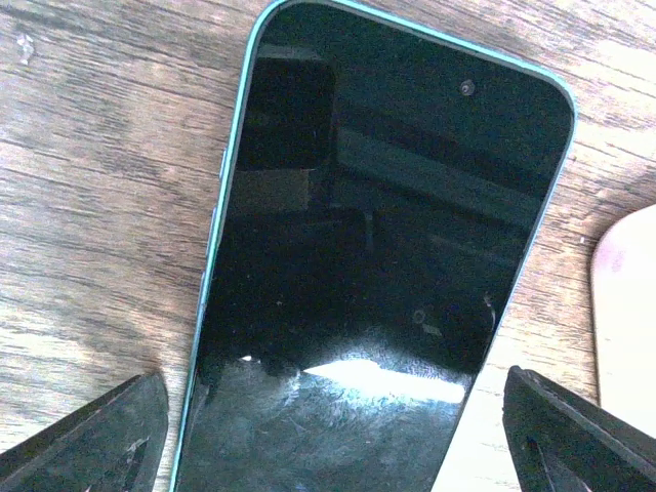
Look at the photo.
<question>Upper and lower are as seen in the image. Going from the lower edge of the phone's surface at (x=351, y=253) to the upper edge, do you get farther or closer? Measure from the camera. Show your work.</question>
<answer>Normal (right, down, forward): x=0.17, y=0.30, z=-0.94
Result: closer</answer>
